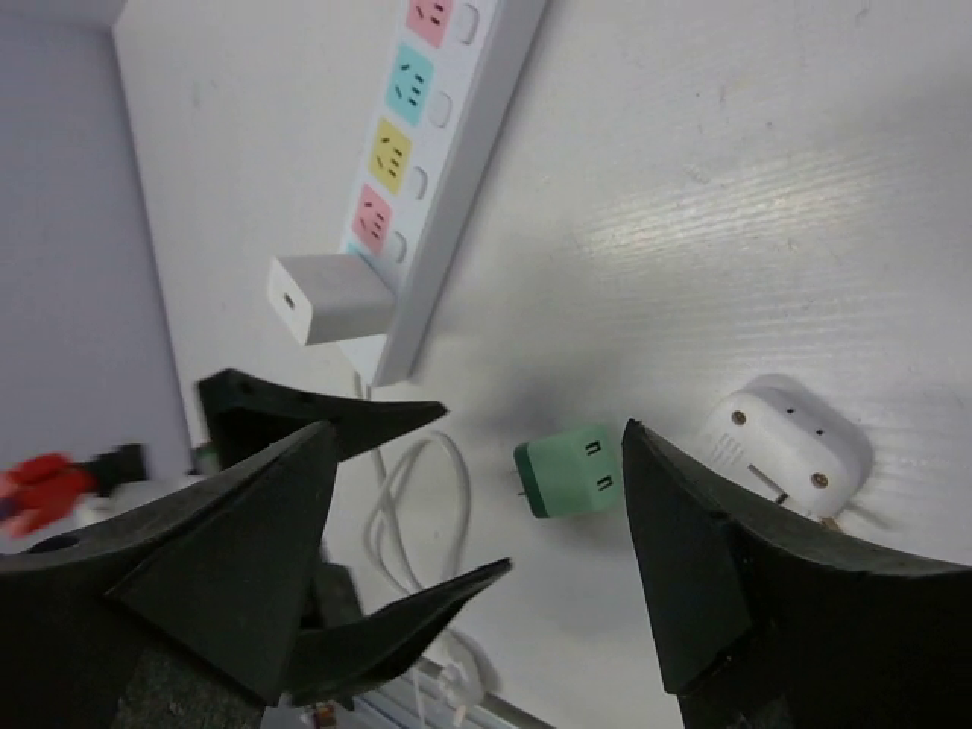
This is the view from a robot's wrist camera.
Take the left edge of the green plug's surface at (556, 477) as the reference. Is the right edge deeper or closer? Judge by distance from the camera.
Closer
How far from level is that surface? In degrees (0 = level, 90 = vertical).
3 deg
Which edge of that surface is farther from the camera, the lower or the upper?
Lower
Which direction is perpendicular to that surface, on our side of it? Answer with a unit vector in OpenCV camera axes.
[-0.69, 0.16, -0.71]
